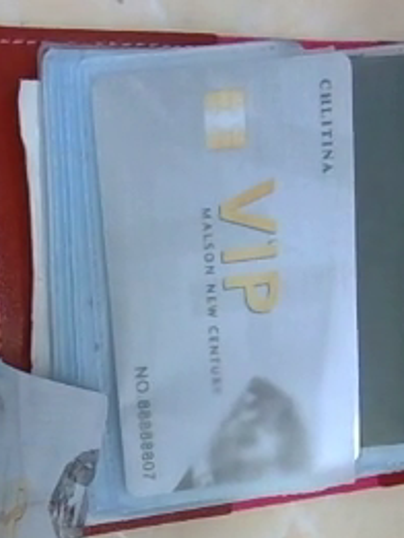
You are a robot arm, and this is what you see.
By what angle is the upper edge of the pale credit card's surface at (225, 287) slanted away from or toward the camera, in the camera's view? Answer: Away by 3 degrees.
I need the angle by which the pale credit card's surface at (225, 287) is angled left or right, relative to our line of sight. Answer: Right by 28 degrees.
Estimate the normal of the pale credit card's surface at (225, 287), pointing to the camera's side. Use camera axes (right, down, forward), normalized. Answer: x=0.45, y=-0.06, z=-0.89
